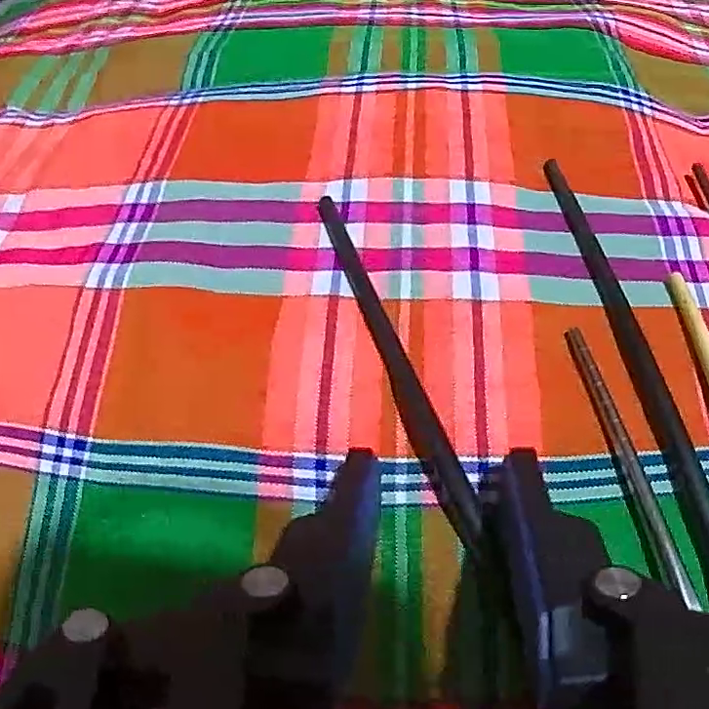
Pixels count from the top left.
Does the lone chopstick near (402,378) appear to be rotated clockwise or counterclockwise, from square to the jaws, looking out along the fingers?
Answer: counterclockwise
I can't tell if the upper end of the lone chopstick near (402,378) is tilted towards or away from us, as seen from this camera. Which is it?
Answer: away from us
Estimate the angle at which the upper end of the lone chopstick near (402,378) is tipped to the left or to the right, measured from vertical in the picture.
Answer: to the left by 24°
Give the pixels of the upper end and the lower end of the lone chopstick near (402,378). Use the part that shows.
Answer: (322,196) and (485,558)
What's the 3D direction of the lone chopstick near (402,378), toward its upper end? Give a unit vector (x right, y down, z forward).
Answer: (-0.33, -0.81, 0.49)
